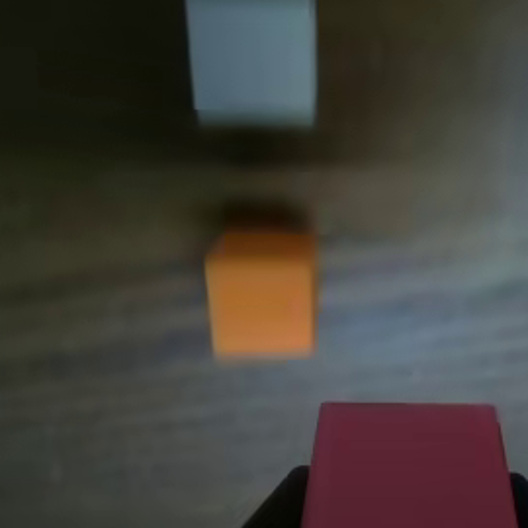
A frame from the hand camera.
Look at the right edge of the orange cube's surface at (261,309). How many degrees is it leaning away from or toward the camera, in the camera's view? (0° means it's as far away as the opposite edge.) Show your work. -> Normal (right, down, forward): x=-0.13, y=0.35, z=-0.93
Result: 8 degrees toward
